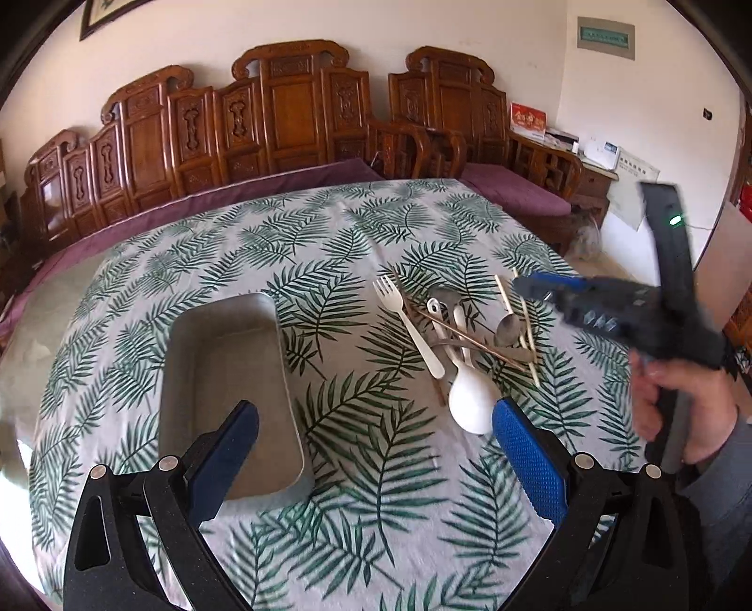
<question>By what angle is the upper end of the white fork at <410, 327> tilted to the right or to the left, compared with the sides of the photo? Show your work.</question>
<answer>Ends: upper <377, 277>; lower <442, 377>
Result: left by 33°</answer>
